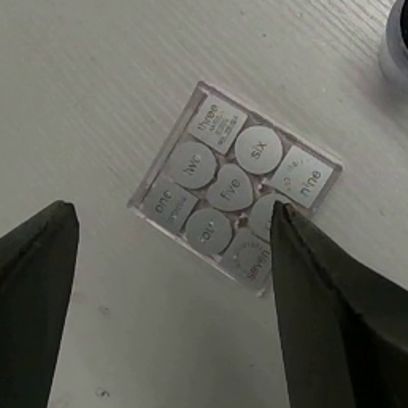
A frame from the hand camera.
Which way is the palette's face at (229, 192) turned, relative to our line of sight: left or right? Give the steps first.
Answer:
Normal (right, down, forward): [-0.27, 0.11, -0.96]
Result: left
